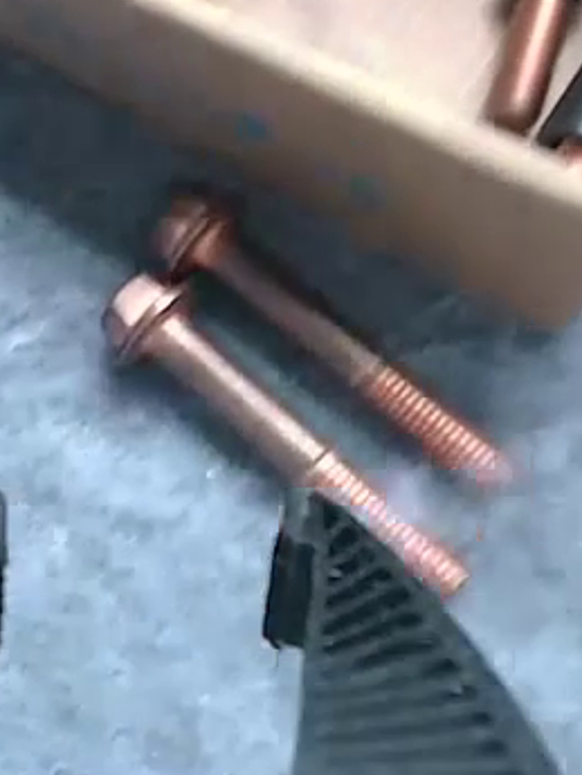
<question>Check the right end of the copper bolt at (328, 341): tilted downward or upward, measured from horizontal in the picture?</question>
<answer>Down.</answer>
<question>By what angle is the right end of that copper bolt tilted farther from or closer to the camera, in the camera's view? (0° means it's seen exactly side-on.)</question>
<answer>Closer by 6°.</answer>
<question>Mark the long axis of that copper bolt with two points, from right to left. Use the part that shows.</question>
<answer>(504, 485) and (167, 210)</answer>
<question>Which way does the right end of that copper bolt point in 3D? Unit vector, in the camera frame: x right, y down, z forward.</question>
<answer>x=0.75, y=0.65, z=-0.10</answer>
